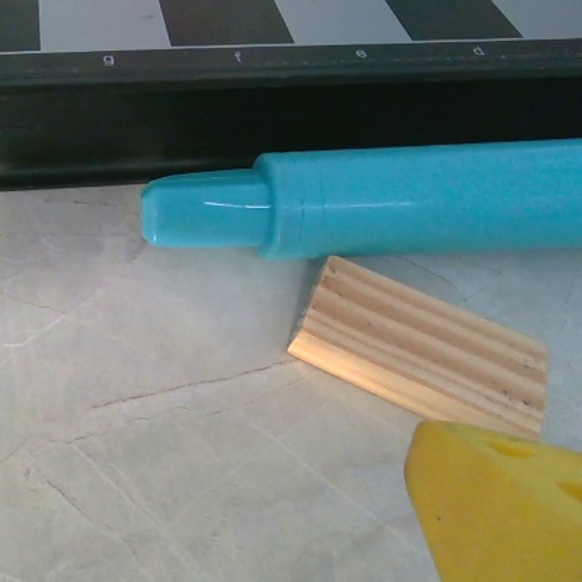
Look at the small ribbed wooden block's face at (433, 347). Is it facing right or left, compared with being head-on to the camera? right
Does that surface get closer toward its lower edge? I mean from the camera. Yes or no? yes
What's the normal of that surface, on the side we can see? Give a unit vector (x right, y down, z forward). x=0.29, y=-0.54, z=-0.79
